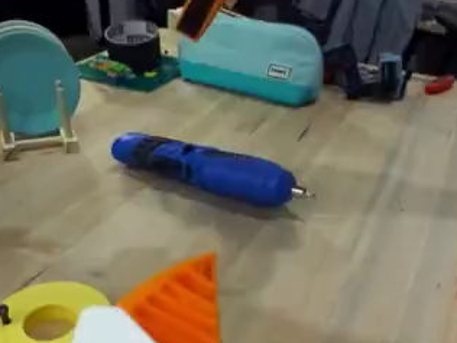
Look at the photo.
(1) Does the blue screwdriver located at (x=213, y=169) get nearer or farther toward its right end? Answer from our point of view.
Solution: nearer
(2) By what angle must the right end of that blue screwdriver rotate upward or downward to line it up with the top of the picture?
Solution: turn it upward by 15°
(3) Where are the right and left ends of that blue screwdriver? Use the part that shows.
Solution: (x=311, y=196) and (x=113, y=142)
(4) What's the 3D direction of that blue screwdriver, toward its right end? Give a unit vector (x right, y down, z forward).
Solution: (0.89, 0.24, -0.39)
